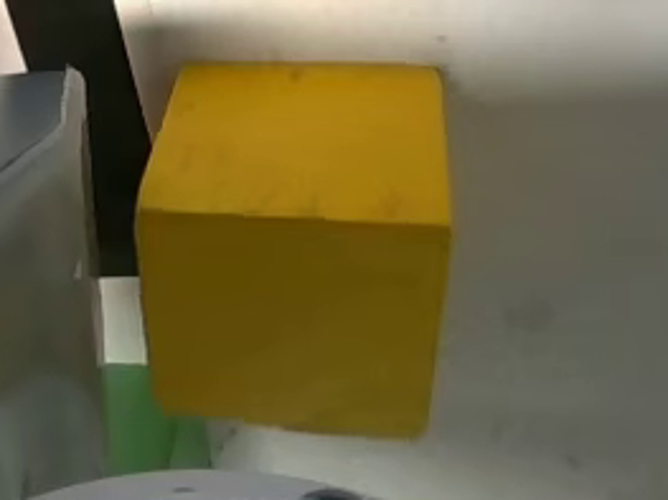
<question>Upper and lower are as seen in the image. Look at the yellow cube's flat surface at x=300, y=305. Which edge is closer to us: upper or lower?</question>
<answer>Upper</answer>
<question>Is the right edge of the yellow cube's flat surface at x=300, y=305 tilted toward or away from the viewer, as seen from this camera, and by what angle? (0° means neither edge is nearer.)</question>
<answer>8° toward</answer>
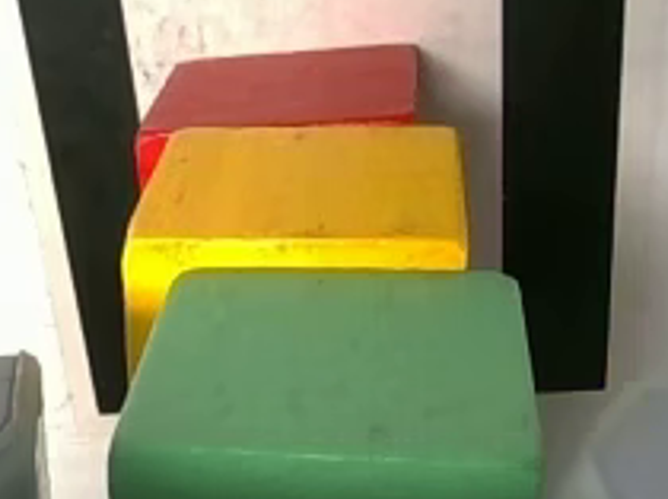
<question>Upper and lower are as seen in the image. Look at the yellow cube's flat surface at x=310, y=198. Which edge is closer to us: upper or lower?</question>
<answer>Lower</answer>
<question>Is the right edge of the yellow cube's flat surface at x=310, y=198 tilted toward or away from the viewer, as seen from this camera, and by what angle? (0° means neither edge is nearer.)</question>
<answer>2° toward</answer>
